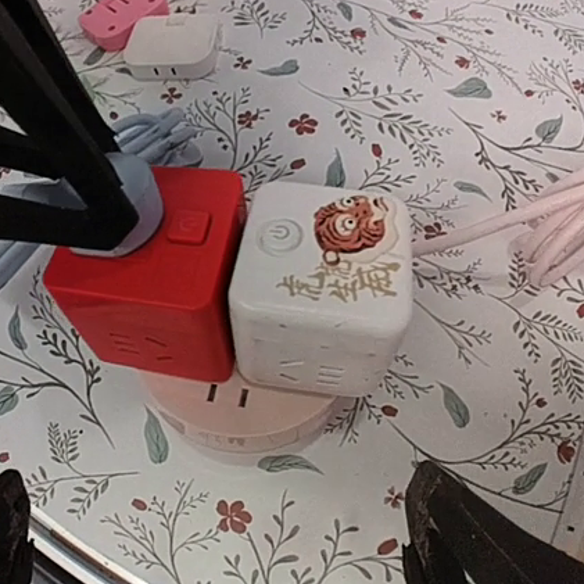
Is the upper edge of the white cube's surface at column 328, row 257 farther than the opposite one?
yes
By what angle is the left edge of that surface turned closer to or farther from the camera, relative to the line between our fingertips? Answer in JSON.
{"direction": "farther", "degrees": 7}
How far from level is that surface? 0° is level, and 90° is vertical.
9 deg
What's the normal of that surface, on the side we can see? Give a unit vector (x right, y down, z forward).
(0.01, -0.42, -0.91)
